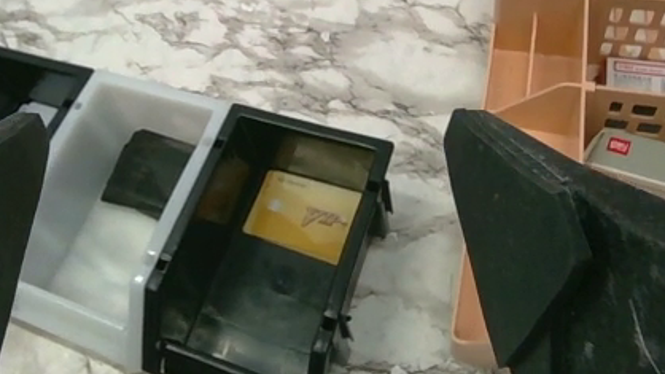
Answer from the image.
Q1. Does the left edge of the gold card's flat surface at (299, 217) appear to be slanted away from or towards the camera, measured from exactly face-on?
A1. Away from the camera

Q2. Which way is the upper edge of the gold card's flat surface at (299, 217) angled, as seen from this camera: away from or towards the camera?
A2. Away from the camera

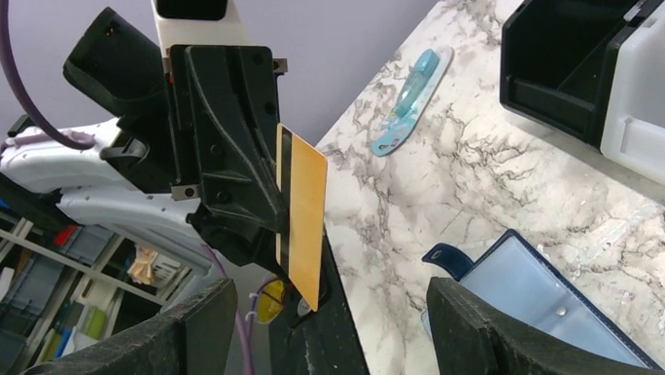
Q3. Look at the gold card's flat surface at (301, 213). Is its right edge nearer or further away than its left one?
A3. Nearer

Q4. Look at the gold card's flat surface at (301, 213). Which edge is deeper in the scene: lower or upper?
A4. The lower edge

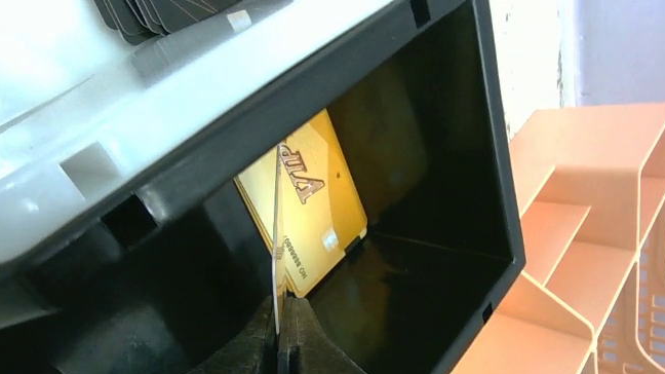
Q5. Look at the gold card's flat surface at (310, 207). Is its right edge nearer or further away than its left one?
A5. Further away

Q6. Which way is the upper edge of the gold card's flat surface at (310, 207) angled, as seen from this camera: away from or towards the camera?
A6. Towards the camera

